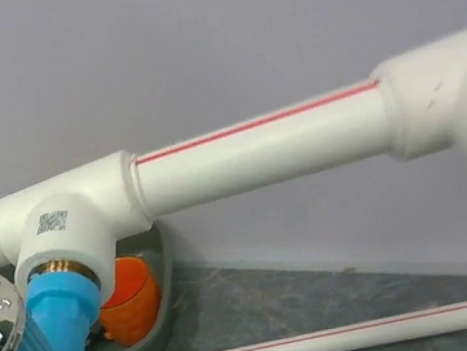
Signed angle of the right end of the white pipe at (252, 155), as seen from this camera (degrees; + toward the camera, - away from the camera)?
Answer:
4
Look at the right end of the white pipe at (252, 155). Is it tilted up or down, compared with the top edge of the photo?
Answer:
Up
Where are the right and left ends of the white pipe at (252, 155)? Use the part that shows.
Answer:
(387, 114) and (140, 190)
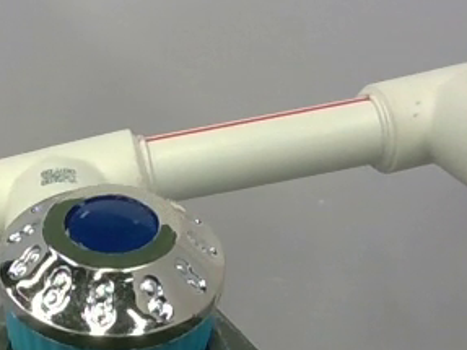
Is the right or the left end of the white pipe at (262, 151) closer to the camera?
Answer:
Left
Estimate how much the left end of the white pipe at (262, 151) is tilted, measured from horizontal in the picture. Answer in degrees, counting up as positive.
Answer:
-12
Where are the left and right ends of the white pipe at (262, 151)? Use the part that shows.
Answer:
(150, 174) and (381, 126)
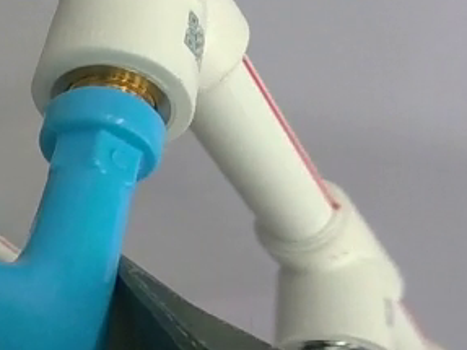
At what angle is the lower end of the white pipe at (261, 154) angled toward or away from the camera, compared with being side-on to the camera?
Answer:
Away by 47 degrees
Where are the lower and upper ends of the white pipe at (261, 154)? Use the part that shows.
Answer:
(309, 237) and (215, 75)
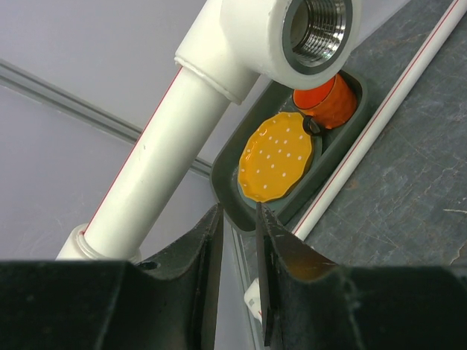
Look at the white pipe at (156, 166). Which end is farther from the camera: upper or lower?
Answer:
Lower
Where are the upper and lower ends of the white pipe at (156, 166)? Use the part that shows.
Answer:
(208, 82) and (101, 258)
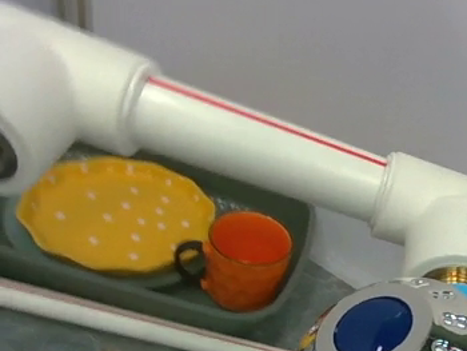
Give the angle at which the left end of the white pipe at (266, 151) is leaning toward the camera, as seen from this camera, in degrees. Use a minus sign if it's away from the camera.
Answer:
-4
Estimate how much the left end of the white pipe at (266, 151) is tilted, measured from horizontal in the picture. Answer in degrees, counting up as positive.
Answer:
20
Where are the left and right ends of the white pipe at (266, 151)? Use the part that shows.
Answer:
(135, 103) and (379, 193)
